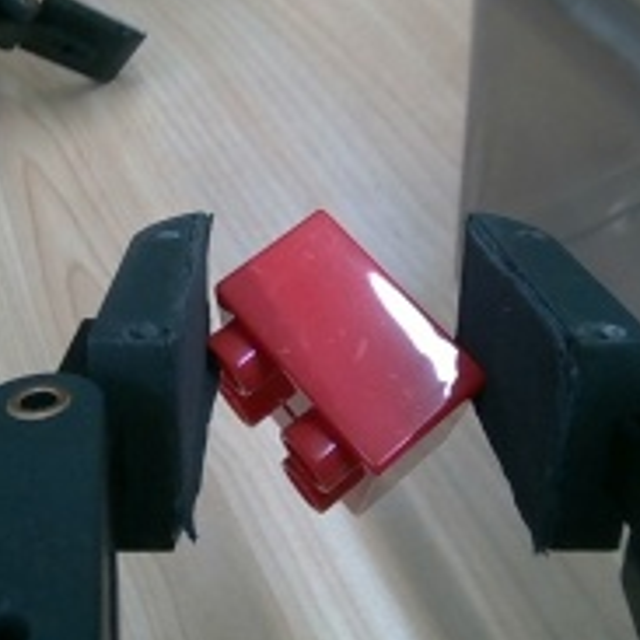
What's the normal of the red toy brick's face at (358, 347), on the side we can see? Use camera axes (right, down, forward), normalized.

[0.07, -0.43, -0.90]

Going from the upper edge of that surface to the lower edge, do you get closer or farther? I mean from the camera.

Closer.

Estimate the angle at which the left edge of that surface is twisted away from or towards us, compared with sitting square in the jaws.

0 degrees.

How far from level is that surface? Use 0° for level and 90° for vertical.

5 degrees.

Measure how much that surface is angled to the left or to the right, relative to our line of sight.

Right by 7 degrees.

